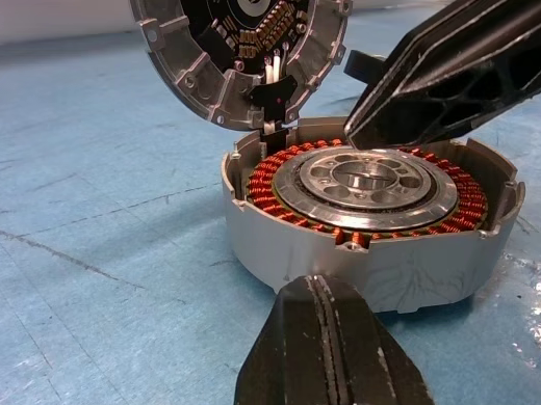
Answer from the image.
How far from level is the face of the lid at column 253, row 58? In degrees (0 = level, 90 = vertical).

78°

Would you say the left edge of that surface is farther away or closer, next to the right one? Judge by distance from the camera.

closer

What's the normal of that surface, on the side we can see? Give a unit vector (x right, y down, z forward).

x=0.61, y=0.21, z=-0.76

